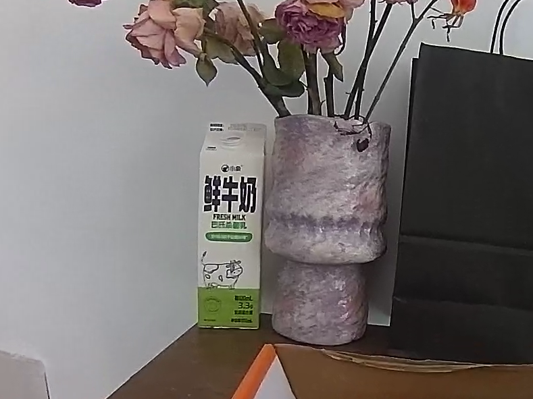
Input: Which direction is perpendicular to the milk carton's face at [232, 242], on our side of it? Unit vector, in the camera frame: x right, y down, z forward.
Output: [-0.05, 0.07, -1.00]
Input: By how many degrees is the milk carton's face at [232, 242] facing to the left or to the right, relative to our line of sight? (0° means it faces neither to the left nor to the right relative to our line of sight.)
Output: Left by 7 degrees.
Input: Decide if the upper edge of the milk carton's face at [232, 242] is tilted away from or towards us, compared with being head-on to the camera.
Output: Towards.
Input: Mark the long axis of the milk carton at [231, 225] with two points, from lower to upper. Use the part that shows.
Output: [234, 328] and [232, 123]
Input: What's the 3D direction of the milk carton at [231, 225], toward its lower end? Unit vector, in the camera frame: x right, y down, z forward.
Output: [0.00, 1.00, 0.07]
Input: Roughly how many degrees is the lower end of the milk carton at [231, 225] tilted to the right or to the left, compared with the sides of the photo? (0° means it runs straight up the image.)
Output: Right by 1 degree.
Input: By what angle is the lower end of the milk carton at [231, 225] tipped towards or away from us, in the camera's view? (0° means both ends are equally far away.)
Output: Away by 7 degrees.
